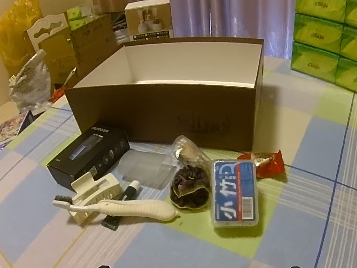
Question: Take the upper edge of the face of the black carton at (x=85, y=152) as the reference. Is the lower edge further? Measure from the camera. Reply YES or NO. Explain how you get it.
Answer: Normal (right, down, forward): (-0.10, -0.82, -0.56)
Result: NO

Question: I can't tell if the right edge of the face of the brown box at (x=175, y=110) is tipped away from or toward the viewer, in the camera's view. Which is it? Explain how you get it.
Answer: Normal (right, down, forward): (-0.30, 0.61, -0.73)
Result: Toward.

